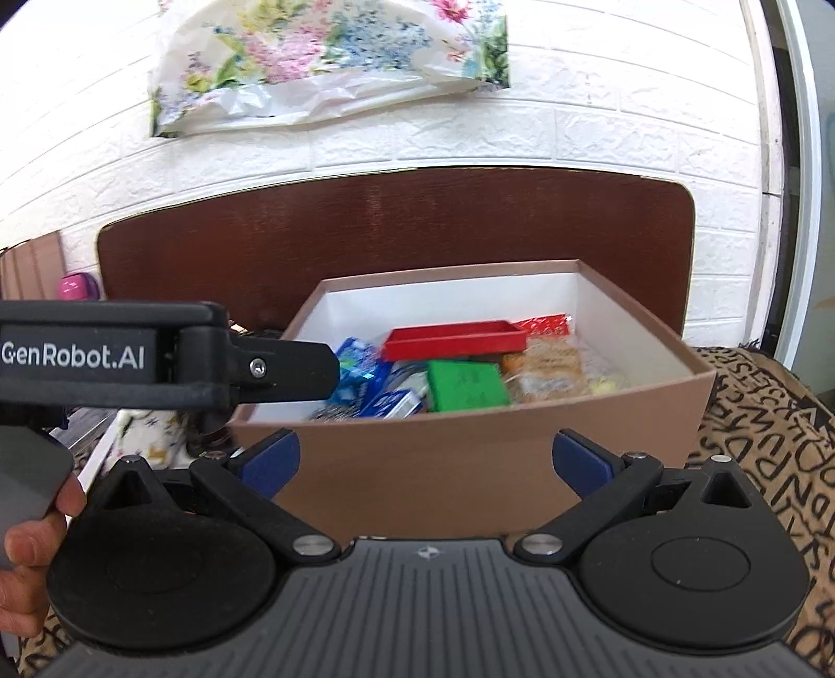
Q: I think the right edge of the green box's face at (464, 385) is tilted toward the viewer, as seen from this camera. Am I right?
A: nope
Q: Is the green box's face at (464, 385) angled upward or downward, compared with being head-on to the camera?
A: upward
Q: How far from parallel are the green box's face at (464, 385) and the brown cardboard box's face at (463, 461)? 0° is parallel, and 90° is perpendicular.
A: 80 degrees
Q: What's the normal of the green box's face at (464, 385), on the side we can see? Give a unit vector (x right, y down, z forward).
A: x=0.18, y=-0.78, z=-0.60
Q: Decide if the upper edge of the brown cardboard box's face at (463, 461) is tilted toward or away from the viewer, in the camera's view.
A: toward the viewer
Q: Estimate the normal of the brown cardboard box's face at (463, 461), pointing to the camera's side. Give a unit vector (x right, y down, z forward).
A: x=0.01, y=0.46, z=-0.89
